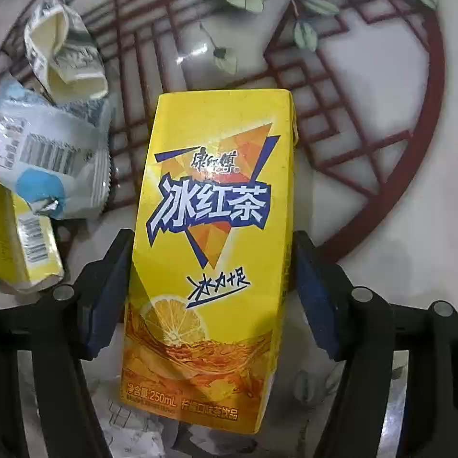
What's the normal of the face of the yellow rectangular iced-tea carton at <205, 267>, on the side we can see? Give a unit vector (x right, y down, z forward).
[-0.17, -0.09, -0.98]
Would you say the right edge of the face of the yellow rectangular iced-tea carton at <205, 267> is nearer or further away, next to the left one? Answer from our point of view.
nearer
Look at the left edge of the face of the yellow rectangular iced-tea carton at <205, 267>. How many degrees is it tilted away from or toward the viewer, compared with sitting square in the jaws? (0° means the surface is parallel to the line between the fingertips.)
14° away from the viewer
